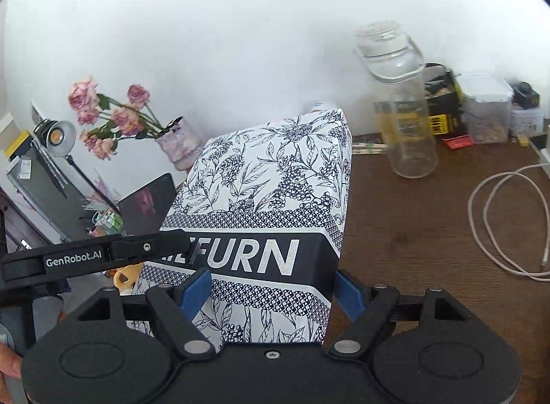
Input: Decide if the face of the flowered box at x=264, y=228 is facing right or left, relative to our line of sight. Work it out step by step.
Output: Normal (right, down, forward): (-0.39, -0.56, -0.73)
Result: left
